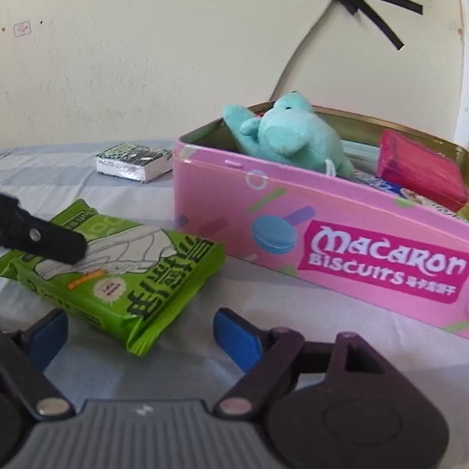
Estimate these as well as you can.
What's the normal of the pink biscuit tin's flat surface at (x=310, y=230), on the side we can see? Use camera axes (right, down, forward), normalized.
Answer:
(-0.39, 0.48, -0.79)
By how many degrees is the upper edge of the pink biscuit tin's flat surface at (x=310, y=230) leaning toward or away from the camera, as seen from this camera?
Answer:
toward the camera by 28 degrees
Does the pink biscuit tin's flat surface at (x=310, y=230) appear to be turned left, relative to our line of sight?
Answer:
yes
